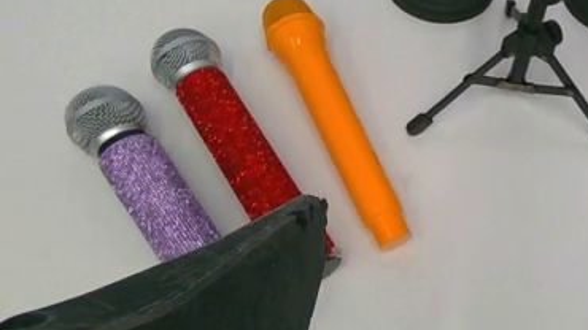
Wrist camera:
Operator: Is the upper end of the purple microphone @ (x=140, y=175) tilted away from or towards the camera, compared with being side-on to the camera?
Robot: away
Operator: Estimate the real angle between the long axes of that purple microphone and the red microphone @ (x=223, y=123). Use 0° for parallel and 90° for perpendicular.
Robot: 6 degrees
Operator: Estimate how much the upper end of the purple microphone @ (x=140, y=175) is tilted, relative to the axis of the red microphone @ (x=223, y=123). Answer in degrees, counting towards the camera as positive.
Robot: 2
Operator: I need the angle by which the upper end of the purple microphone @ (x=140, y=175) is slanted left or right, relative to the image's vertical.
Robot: 34 degrees left
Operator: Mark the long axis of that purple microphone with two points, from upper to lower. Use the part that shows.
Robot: (x=84, y=90) and (x=194, y=254)
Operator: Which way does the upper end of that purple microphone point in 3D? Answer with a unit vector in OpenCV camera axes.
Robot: (-0.54, -0.75, 0.37)
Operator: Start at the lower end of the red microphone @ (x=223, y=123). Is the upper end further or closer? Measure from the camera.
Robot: further
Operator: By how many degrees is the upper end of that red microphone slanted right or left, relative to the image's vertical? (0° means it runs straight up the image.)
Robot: 30 degrees left
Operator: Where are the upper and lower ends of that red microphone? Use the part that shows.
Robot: (x=170, y=32) and (x=274, y=209)
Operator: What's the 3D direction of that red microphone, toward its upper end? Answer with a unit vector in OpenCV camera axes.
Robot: (-0.46, -0.78, 0.43)
